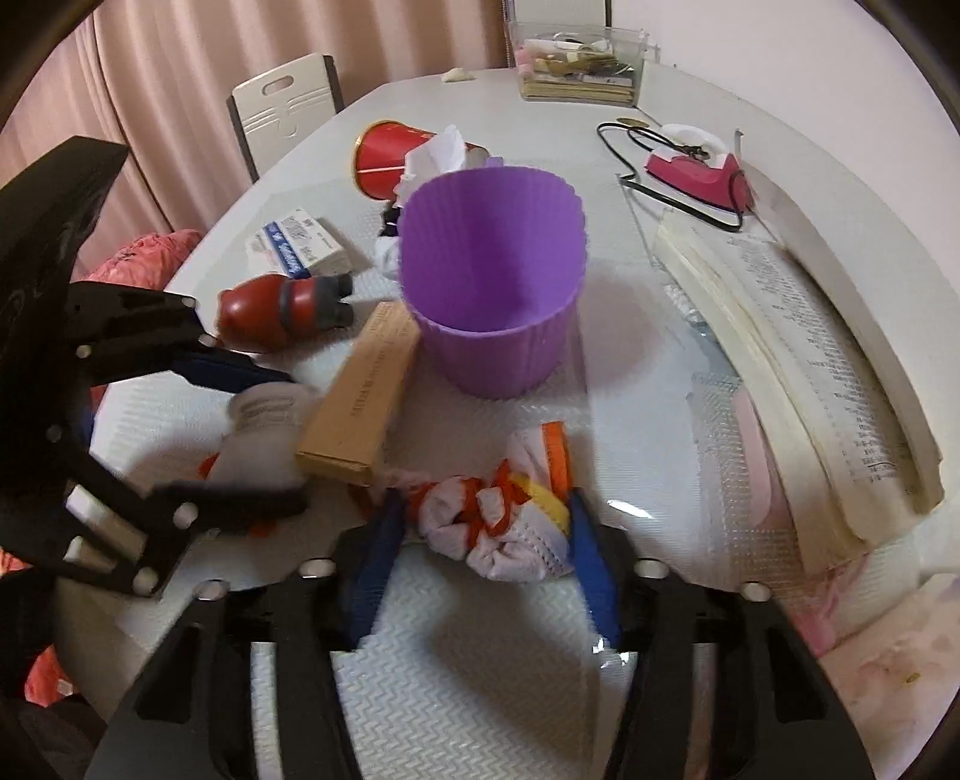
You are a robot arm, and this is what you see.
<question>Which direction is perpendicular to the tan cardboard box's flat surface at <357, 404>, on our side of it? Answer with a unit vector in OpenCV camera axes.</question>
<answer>x=-0.03, y=-0.65, z=-0.76</answer>
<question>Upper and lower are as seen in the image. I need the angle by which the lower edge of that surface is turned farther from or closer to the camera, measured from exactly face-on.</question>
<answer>Closer to the camera by 40 deg.</answer>
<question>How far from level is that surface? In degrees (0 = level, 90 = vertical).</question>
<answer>8 deg.</answer>
